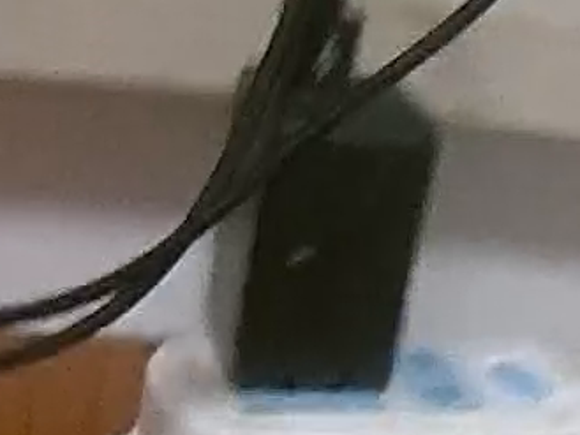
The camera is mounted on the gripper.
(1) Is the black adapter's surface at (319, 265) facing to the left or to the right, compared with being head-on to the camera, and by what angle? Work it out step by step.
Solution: Normal (right, down, forward): (0.17, 0.40, -0.90)
Result: right by 12 degrees
